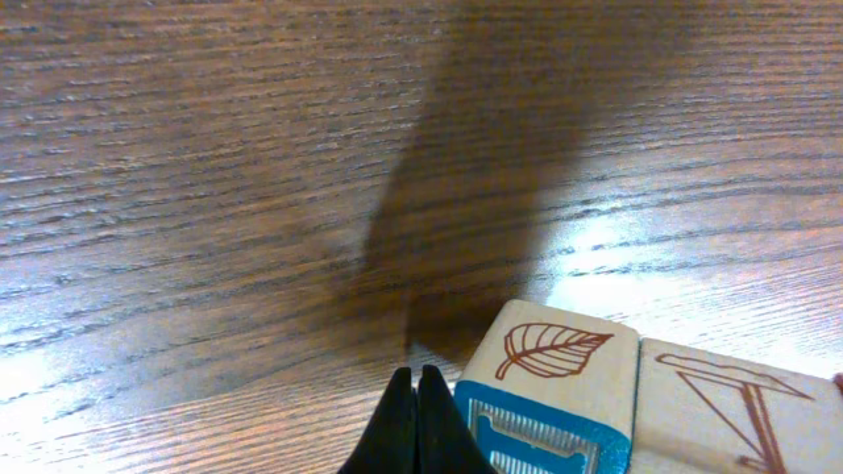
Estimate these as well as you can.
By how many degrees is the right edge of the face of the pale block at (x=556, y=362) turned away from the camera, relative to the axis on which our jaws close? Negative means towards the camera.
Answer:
-1
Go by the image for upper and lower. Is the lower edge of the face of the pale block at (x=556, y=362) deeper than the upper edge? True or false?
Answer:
false
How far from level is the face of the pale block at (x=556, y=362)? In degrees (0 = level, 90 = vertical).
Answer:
83 deg
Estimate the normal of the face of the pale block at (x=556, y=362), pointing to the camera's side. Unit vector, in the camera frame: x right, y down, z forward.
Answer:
[-0.01, -0.87, -0.50]
